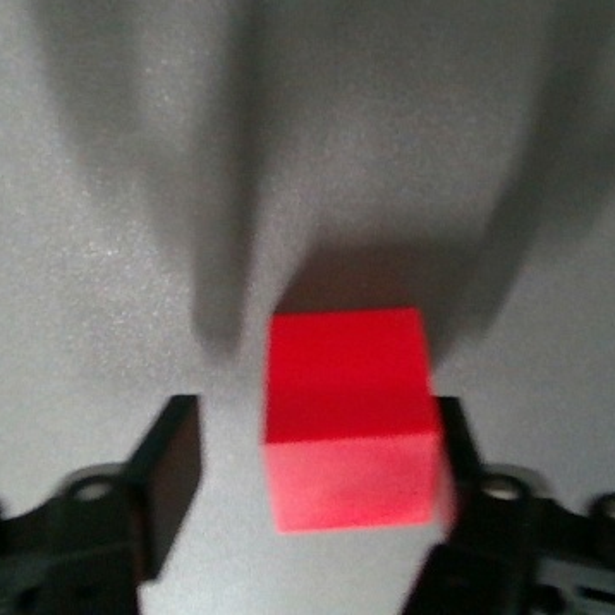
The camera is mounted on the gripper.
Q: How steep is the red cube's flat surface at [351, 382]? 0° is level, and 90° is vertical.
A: 89°.
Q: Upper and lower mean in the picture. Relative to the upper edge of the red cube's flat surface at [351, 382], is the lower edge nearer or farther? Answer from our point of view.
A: Nearer.
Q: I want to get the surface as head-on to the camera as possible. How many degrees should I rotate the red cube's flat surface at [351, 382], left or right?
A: 0°.
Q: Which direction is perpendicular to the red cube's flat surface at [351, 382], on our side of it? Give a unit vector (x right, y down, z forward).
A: x=-0.05, y=-0.72, z=-0.69
